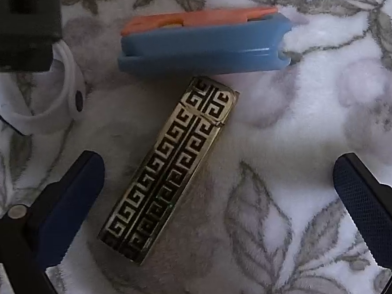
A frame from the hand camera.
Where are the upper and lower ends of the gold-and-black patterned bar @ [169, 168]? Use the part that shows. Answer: [220, 82] and [118, 252]
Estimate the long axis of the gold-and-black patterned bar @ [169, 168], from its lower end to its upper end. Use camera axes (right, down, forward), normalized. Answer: x=0.50, y=-0.86, z=0.14
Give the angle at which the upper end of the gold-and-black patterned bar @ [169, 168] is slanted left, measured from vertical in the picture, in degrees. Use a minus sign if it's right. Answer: -31
